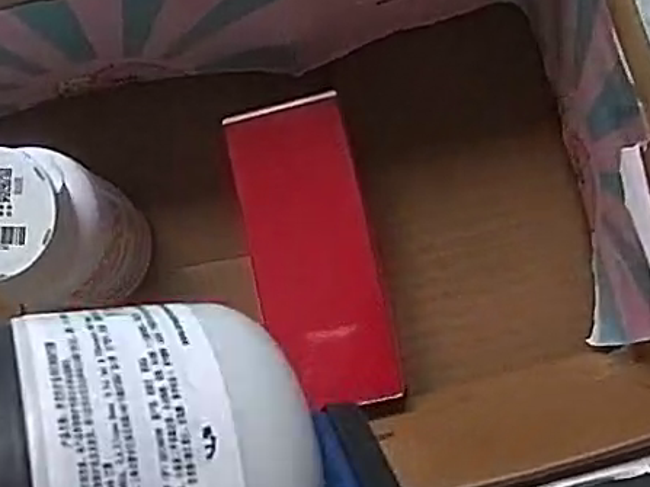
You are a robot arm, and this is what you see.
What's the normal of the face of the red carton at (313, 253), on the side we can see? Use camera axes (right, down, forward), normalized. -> x=-0.05, y=-0.04, z=-1.00
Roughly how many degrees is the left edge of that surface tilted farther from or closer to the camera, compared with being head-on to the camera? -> farther from the camera by 3°
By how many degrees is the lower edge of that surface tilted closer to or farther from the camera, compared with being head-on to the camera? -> closer to the camera by 2°
